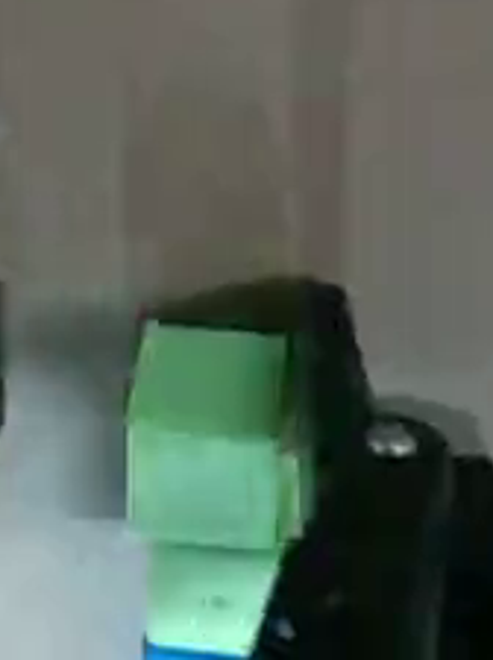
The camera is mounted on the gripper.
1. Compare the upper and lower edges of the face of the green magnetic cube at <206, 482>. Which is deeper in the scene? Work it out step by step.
Normal (right, down, forward): x=-0.13, y=0.52, z=-0.84
Result: lower
